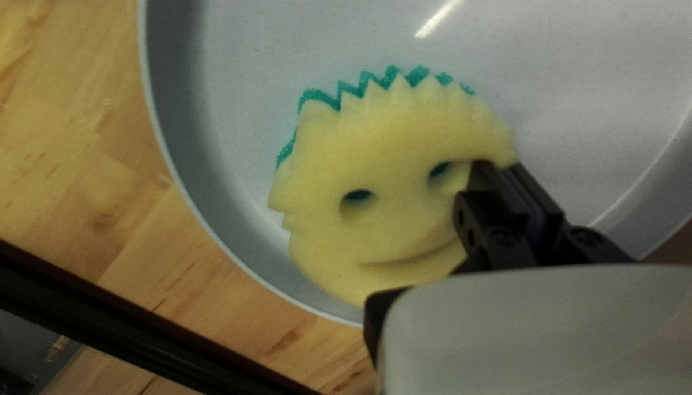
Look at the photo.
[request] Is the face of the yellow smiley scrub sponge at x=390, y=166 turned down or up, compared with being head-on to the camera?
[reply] down
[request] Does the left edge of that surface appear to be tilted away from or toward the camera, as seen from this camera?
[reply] toward the camera
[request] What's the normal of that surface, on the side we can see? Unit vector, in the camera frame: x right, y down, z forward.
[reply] [0.09, 0.57, -0.82]
